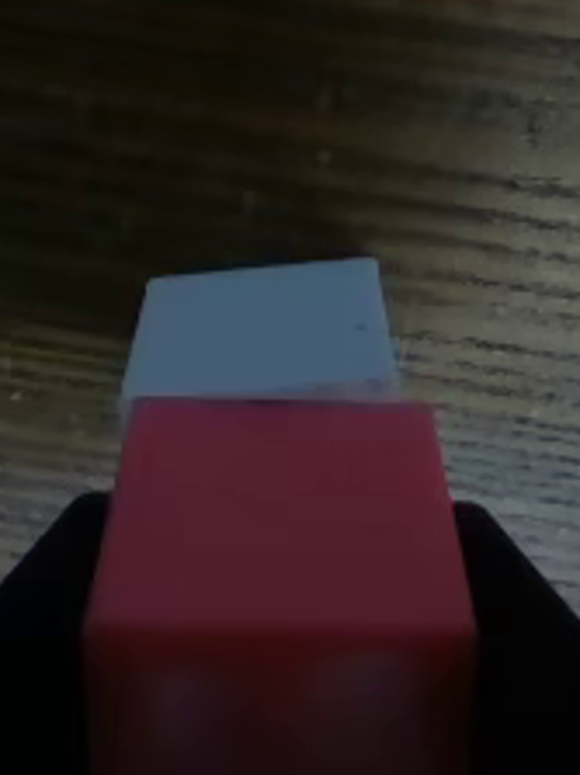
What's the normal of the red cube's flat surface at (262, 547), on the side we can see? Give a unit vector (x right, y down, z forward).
(-0.01, -0.78, -0.62)

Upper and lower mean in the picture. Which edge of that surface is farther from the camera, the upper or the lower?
the upper edge

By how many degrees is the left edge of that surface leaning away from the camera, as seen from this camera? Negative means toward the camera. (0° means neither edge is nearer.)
2

